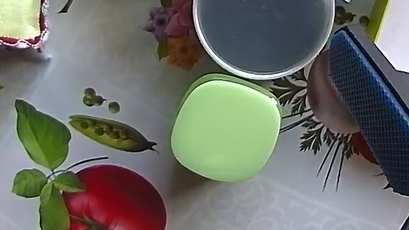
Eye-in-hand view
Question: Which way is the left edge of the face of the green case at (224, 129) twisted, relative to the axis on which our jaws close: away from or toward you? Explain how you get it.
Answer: Normal (right, down, forward): (-0.05, 0.07, -1.00)
Line between the fingertips: (0.99, -0.03, 0.11)
Result: Away.

